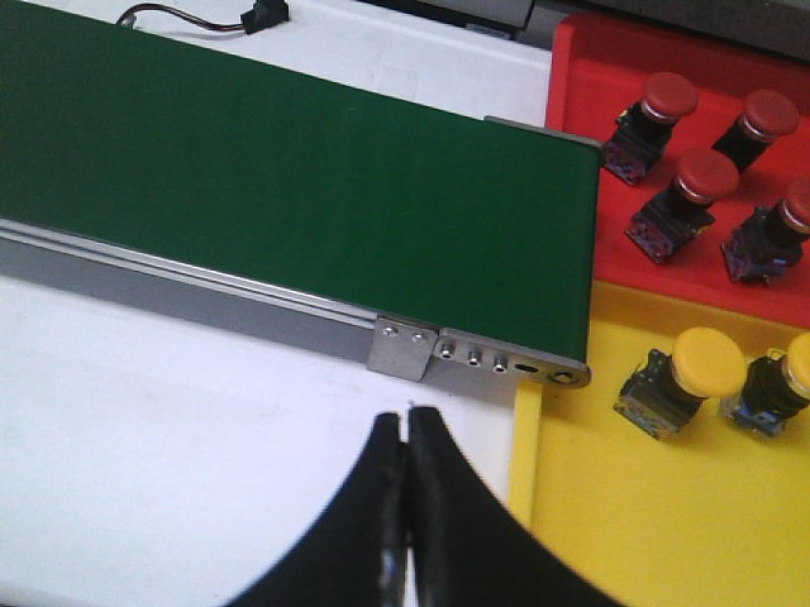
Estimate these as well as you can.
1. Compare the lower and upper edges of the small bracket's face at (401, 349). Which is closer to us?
upper
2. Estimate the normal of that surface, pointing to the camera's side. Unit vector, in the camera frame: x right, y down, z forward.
x=-0.21, y=0.84, z=-0.50
